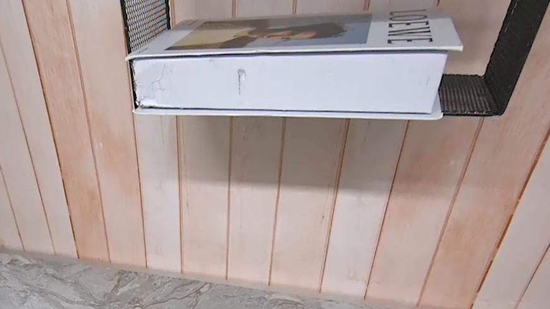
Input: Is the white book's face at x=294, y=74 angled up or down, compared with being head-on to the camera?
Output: down
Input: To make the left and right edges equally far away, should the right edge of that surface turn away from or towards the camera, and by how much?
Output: turn it away from the camera by 7°
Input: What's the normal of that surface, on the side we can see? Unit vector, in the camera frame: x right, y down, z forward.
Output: x=-0.15, y=0.32, z=-0.94
